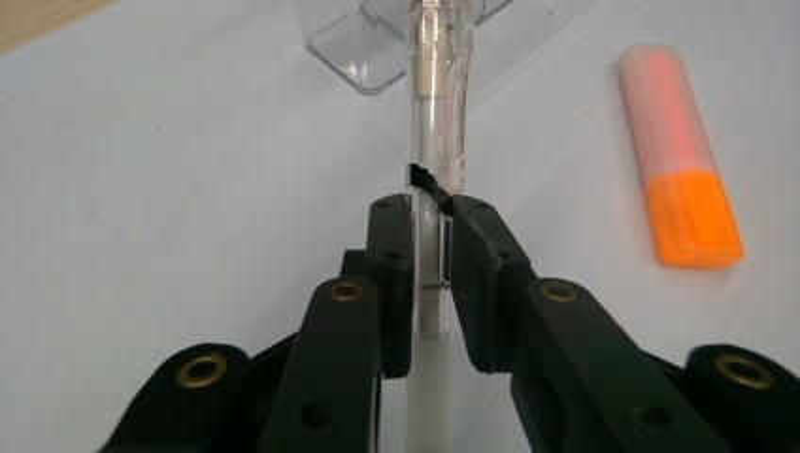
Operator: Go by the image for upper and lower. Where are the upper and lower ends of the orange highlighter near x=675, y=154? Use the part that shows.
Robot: x=645, y=40 and x=705, y=269
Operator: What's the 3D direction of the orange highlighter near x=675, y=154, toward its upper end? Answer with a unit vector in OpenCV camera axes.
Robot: x=0.11, y=-0.88, z=0.47
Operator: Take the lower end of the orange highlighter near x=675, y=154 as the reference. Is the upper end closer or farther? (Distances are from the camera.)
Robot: Farther
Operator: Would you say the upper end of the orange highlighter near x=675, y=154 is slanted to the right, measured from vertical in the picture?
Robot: No
